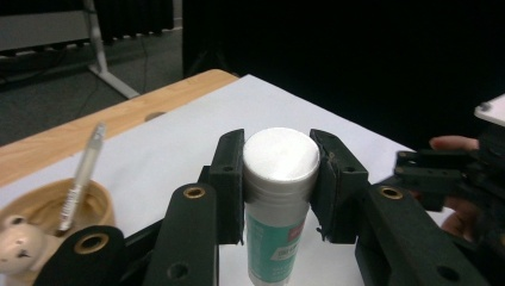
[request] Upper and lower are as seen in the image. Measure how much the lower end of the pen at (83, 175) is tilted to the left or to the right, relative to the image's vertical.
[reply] 21° left
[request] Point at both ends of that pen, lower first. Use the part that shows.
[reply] (61, 233) and (102, 123)
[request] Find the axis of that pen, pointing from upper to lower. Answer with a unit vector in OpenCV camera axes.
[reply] [-0.29, 0.95, -0.12]
